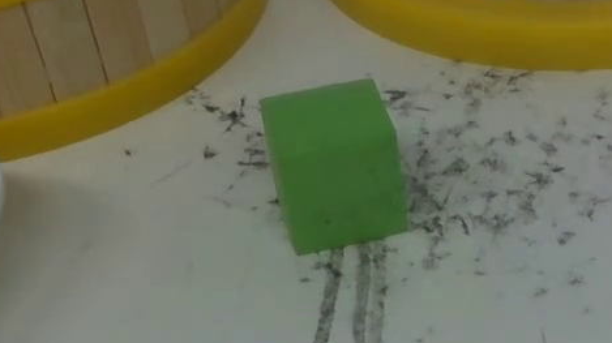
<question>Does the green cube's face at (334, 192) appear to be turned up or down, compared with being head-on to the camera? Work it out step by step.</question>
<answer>Normal (right, down, forward): [0.09, 0.47, -0.88]
Result: down</answer>
